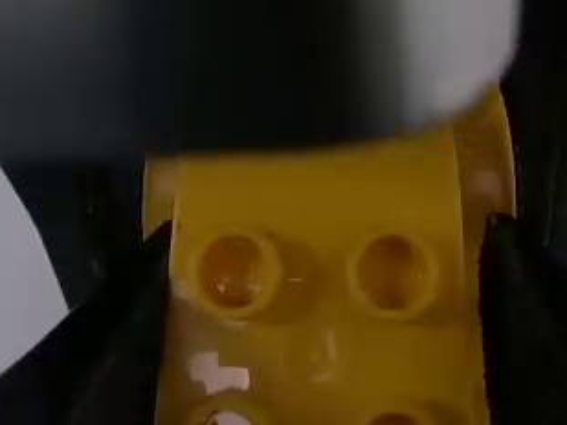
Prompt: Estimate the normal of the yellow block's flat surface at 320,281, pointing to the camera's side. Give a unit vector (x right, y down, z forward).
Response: [-0.12, -0.06, -0.99]

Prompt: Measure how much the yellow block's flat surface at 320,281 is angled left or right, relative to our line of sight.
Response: left by 4°

